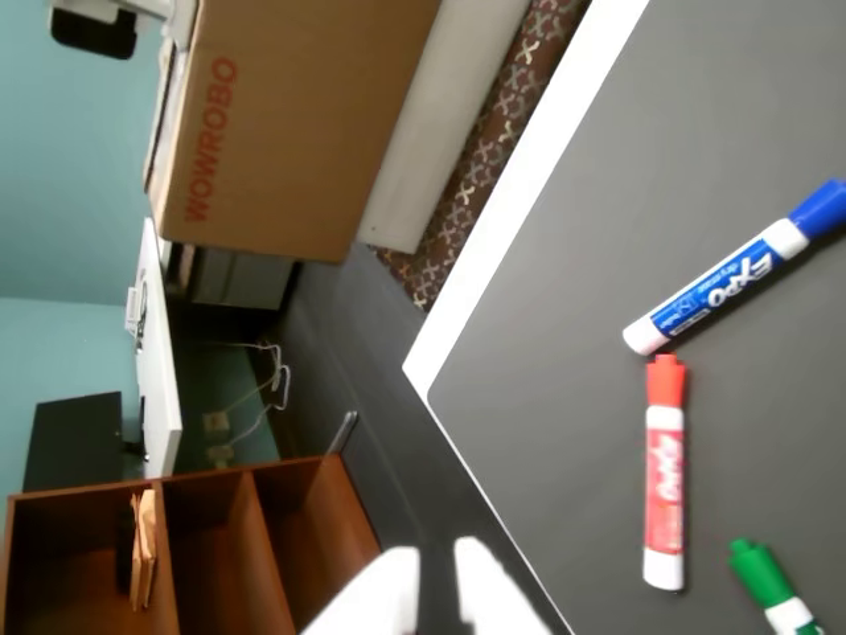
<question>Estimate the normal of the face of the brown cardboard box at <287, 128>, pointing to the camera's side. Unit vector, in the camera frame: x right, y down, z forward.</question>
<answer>[0.44, 0.61, -0.66]</answer>
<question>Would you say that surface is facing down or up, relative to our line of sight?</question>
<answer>Down.</answer>
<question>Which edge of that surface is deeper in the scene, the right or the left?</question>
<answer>The right edge.</answer>
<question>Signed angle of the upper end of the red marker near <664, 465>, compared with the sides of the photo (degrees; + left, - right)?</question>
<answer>0</answer>
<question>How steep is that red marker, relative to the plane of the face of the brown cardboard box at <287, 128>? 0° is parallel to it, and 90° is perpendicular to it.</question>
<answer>41°.</answer>
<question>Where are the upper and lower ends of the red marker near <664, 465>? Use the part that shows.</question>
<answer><664, 353> and <663, 589></answer>
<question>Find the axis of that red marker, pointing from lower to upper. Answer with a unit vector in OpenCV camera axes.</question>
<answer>[0.05, -0.99, 0.12]</answer>
